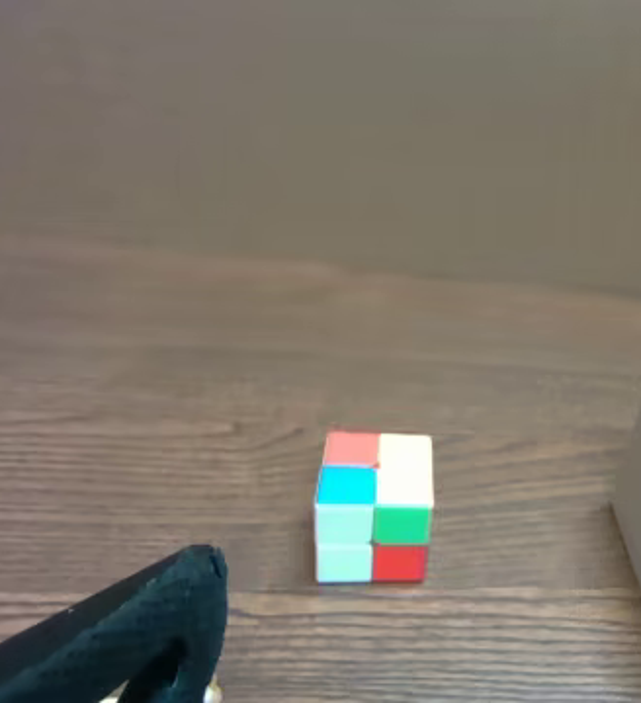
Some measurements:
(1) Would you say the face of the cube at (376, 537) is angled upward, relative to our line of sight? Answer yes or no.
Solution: no
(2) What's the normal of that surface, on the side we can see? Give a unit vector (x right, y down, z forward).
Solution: x=-0.12, y=0.52, z=-0.85
